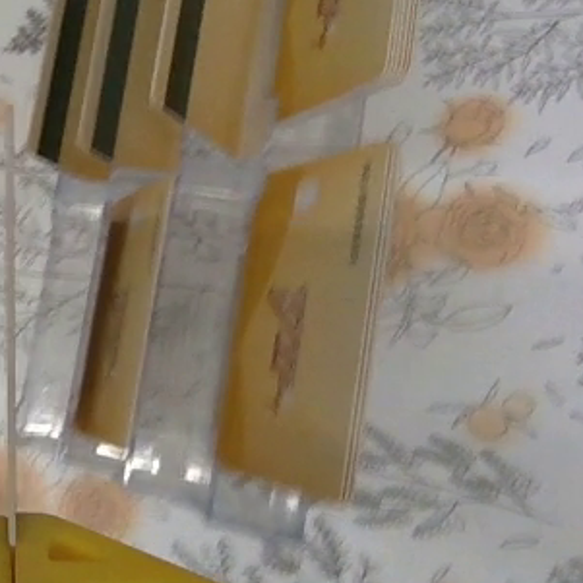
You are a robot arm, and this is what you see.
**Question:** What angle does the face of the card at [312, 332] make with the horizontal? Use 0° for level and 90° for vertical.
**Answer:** 54 deg

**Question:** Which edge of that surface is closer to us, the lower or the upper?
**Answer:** lower

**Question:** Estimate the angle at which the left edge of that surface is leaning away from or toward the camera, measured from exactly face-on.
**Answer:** 50 deg away

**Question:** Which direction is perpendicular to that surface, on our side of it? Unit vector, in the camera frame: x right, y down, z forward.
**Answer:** x=-0.77, y=-0.21, z=-0.60

